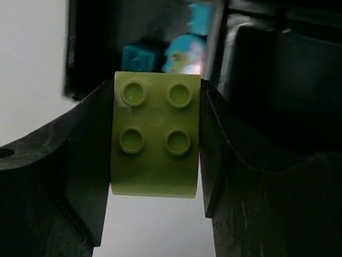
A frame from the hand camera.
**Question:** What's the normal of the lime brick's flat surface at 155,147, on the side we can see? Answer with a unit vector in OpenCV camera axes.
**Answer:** [0.03, 0.12, -0.99]

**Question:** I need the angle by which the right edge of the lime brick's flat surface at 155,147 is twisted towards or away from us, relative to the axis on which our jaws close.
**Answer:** away by 2 deg

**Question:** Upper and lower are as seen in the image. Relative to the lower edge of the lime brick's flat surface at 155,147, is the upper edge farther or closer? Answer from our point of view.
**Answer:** closer

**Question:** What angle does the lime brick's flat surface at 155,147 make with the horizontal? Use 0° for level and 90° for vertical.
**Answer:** 33 deg

